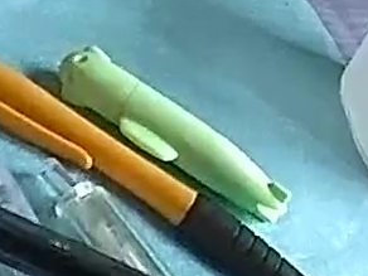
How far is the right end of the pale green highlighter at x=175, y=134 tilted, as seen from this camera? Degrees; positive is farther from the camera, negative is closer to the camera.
2
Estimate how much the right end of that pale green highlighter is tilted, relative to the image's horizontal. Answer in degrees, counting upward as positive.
-35
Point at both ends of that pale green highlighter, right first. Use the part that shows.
x=283, y=213 and x=62, y=61
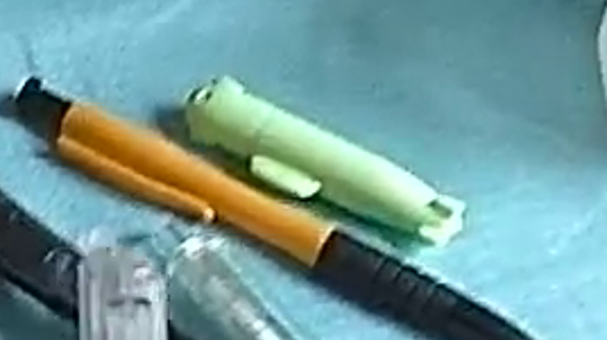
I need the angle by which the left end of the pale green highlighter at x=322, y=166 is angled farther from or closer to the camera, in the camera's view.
Farther from the camera by 10°.
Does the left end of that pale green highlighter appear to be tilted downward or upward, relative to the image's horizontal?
Upward.
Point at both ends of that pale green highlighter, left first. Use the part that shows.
x=185, y=103 and x=459, y=227
